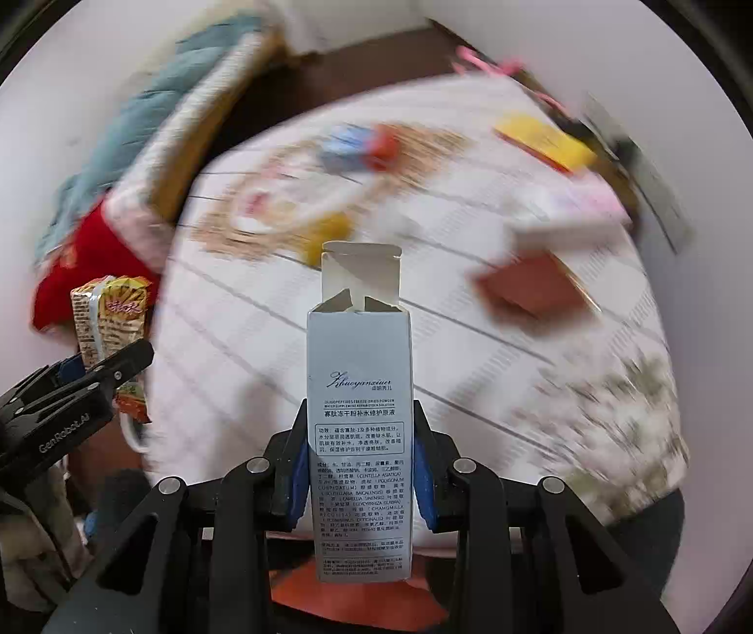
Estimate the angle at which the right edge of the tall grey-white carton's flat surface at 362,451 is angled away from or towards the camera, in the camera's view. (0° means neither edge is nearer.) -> away from the camera by 1 deg
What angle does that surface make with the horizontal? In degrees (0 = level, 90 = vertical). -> 22 deg
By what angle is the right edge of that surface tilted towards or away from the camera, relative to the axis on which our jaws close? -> 0 deg
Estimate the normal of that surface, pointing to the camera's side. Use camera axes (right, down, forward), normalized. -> [0.06, -0.24, -0.97]
